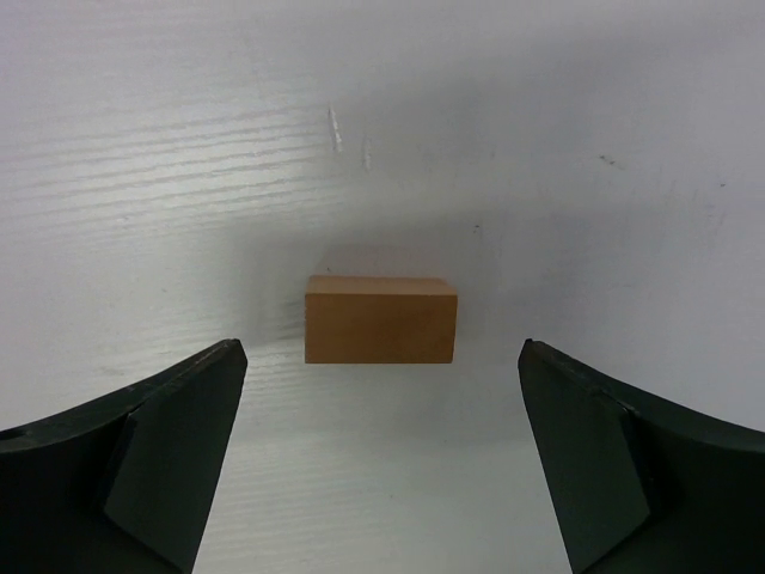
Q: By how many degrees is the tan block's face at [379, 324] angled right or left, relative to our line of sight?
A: 5° right
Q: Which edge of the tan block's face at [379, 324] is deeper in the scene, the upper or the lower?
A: lower
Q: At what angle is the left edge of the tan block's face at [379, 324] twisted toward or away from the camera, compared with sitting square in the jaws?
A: 5° toward
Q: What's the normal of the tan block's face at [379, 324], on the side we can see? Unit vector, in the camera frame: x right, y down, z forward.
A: x=0.08, y=0.26, z=-0.96
